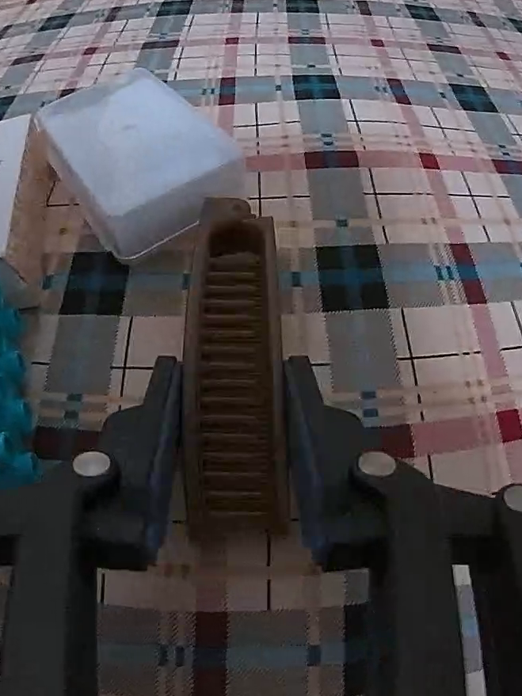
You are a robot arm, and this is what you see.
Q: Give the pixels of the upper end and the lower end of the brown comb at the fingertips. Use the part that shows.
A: (237, 199) and (230, 538)
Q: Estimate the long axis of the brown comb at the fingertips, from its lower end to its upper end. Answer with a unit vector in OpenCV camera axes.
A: [-0.01, -0.89, 0.45]
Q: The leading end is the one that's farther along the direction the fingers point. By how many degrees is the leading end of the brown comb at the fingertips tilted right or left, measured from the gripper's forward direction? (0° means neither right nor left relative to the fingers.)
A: Right by 2 deg.
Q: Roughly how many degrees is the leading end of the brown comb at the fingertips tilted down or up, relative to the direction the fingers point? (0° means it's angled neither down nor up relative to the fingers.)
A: Up by 36 deg.
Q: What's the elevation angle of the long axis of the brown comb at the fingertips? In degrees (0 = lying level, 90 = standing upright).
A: 1 deg.
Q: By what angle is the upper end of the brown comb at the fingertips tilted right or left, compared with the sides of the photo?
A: Right by 1 deg.
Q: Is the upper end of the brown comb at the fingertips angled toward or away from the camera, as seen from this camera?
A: Away from the camera.
